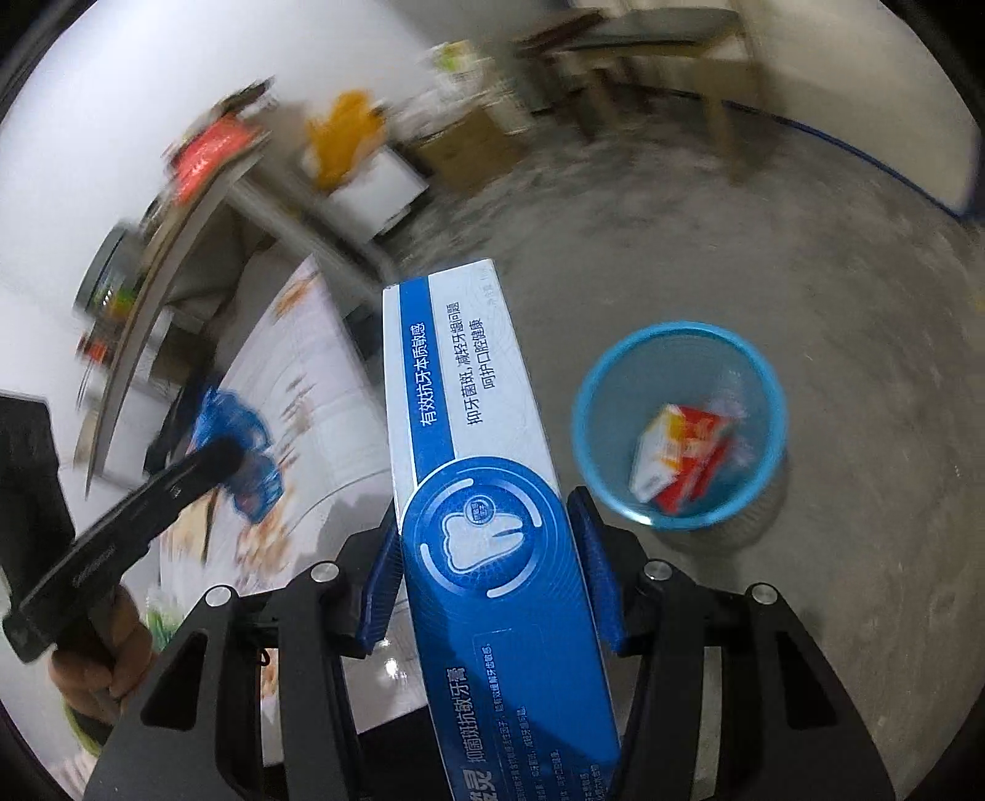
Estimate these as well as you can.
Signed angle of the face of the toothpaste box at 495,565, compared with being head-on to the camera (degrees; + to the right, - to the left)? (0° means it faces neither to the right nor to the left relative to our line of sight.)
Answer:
-8
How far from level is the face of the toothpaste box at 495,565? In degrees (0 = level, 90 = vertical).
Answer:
24°
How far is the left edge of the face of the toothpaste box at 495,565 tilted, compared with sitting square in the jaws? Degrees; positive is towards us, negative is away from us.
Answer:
-9
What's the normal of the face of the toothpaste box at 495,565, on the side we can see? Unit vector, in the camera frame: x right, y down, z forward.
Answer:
[-0.14, -0.52, -0.84]
